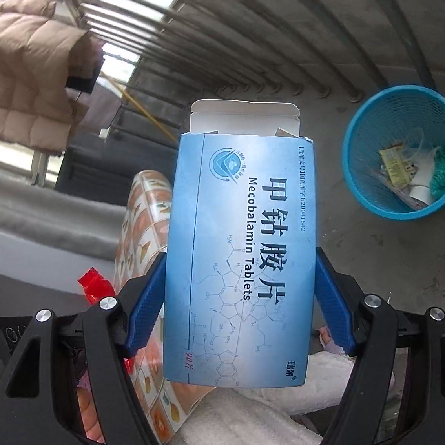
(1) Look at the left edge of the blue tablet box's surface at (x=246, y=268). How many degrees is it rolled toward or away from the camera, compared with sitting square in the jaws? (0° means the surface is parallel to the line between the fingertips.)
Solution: 1° away
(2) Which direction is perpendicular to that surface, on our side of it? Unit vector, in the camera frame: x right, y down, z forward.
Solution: [-0.08, -0.14, -0.99]
